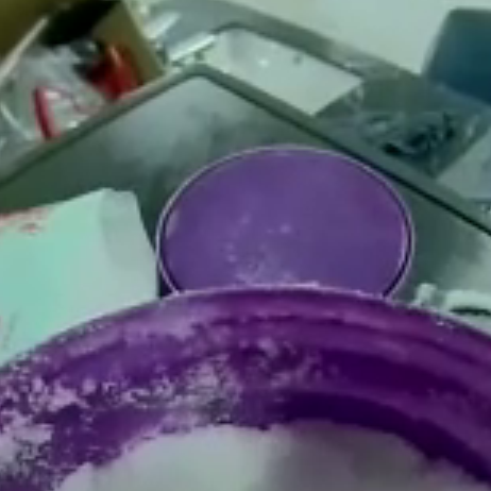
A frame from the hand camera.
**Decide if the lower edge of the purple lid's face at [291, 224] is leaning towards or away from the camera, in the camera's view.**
Towards the camera.

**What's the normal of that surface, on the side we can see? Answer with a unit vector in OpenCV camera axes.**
(-0.10, -0.59, -0.80)

